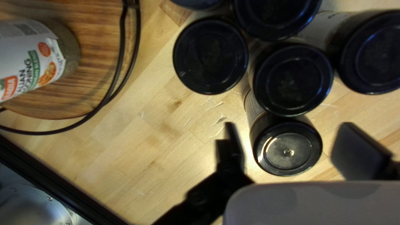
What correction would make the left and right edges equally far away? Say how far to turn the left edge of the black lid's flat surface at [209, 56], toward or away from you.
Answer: Turn it 2° toward me
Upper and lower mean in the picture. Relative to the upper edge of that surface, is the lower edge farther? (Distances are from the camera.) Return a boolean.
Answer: True
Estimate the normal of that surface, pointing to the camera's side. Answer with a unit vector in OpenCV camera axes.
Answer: [-0.07, 0.40, -0.91]
